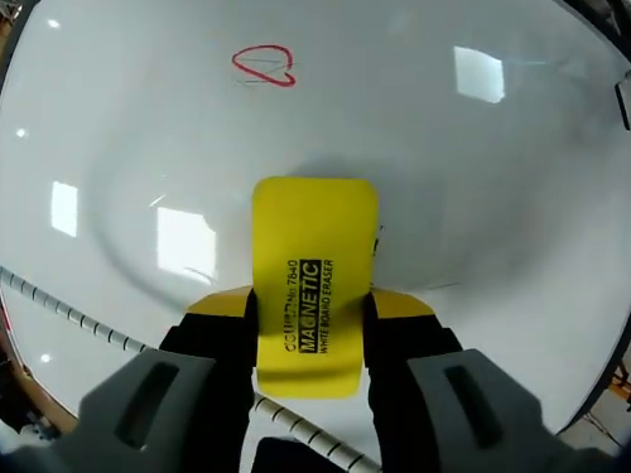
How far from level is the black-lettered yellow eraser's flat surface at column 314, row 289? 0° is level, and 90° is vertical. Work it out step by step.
Normal (right, down, forward): [0.03, 0.15, -0.99]
Up: [-0.02, 0.19, -0.98]
Result: 4 deg
